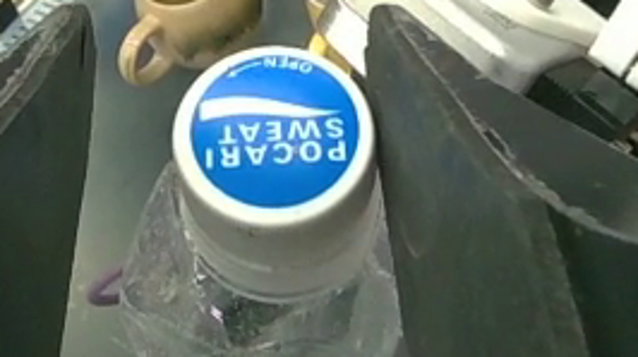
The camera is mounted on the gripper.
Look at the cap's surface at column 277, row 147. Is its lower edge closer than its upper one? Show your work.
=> Normal (right, down, forward): [0.04, -0.40, -0.92]
Result: yes
